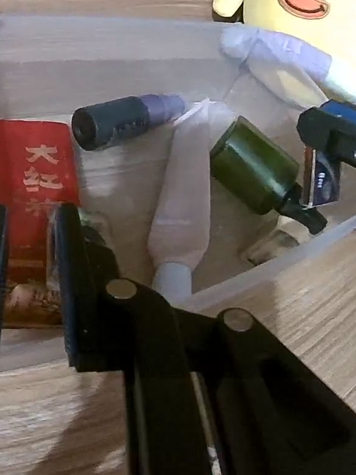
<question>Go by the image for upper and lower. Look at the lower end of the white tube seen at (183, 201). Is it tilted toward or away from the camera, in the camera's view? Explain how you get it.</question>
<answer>Ends: lower (164, 302); upper (195, 98)
Axis, upper to lower (right, down, forward): x=-0.13, y=0.80, z=-0.58
Result: toward the camera</answer>
